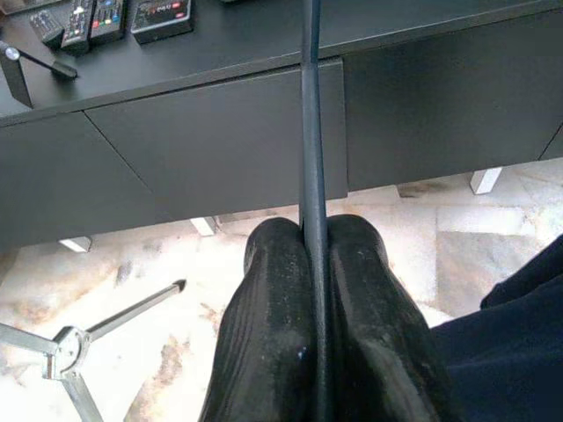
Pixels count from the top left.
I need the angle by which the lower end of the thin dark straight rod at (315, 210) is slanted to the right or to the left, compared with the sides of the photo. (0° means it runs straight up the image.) 3 degrees right.
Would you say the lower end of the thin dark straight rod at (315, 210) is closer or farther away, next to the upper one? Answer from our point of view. Closer.
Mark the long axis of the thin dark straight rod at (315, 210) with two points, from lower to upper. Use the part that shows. (326, 421) and (304, 0)
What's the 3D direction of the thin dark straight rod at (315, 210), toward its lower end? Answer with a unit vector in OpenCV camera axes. [-0.01, 0.84, -0.54]
